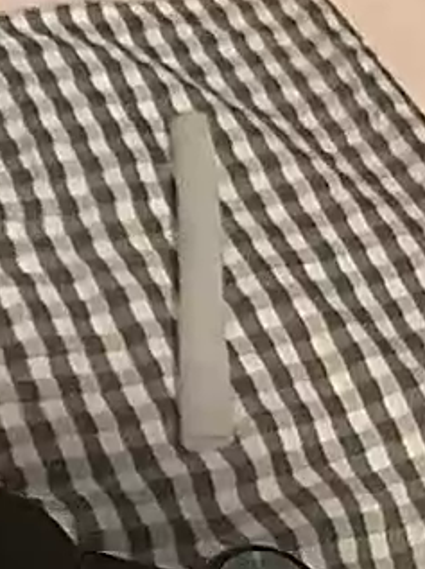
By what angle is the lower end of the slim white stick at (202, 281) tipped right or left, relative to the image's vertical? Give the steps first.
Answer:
Ends: lower (205, 451); upper (190, 111)
Result: 2 deg right
